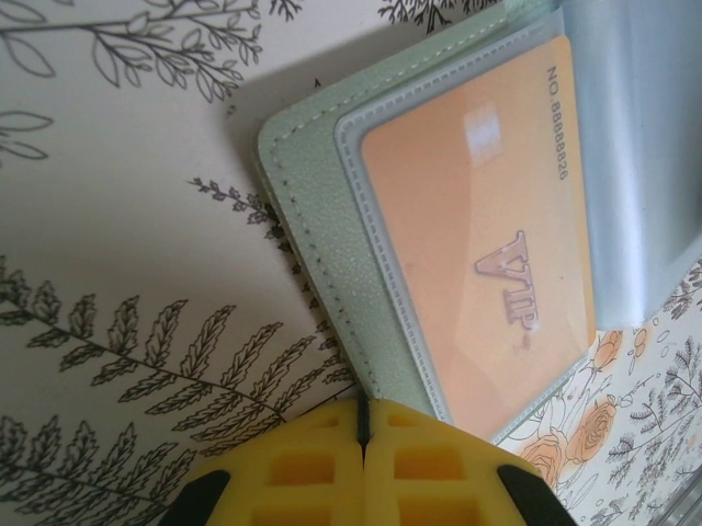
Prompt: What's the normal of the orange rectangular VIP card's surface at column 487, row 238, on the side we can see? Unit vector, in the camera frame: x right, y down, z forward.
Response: [0.49, 0.25, -0.83]

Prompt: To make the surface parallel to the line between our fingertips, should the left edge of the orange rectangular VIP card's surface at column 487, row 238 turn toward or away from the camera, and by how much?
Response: turn it away from the camera by 31°

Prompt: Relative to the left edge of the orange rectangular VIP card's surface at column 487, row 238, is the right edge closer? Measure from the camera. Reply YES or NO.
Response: NO

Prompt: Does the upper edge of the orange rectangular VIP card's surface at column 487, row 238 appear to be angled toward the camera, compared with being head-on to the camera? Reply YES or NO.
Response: YES

